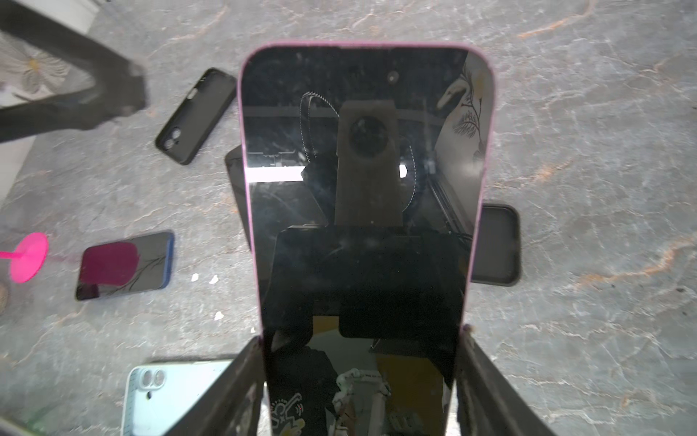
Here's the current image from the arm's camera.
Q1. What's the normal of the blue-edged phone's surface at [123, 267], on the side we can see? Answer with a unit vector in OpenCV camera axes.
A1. [-0.26, -0.24, -0.93]

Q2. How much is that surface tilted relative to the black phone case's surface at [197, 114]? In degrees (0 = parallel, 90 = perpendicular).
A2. 1 deg

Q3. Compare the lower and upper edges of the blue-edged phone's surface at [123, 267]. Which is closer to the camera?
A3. lower

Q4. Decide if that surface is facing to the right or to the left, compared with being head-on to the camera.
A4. left

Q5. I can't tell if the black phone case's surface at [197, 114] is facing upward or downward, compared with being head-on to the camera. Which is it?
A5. up

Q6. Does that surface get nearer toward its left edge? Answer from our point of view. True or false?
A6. false

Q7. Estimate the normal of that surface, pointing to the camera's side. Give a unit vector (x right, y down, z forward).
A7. [-0.25, -0.23, -0.94]

